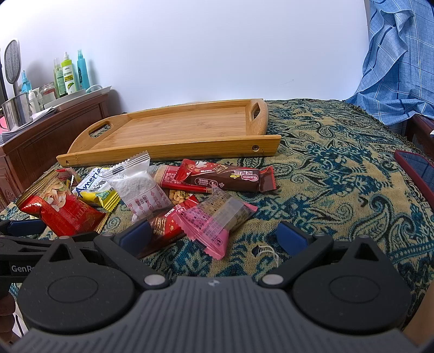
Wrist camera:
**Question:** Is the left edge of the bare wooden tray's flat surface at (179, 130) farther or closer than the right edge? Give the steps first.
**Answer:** Normal (right, down, forward): x=-0.11, y=-0.85, z=-0.51
Result: Farther.

